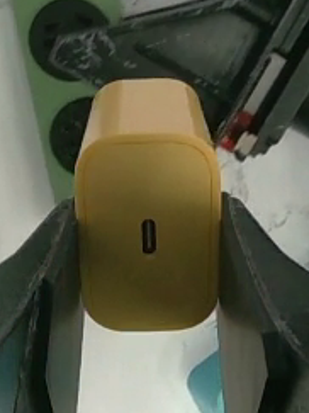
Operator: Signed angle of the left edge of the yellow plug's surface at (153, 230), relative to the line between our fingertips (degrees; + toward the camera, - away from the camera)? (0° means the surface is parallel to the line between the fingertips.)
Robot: 0
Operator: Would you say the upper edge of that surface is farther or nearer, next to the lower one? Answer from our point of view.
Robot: nearer
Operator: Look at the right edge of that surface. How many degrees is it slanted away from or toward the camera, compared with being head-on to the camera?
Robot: 0°
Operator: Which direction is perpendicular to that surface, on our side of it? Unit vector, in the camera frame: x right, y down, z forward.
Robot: [0.00, 0.41, -0.91]
